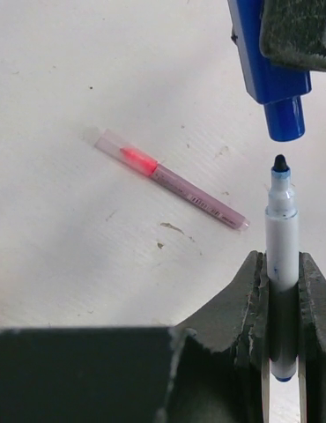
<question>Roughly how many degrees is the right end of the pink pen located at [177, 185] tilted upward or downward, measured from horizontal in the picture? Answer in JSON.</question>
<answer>{"direction": "down", "degrees": 32}</answer>
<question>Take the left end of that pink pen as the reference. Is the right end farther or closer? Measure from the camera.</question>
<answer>farther</answer>
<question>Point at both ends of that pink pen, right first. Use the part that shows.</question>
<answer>[247, 228] and [100, 136]</answer>
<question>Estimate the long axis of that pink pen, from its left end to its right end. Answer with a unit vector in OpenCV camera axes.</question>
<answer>x=0.85, y=0.51, z=0.16</answer>
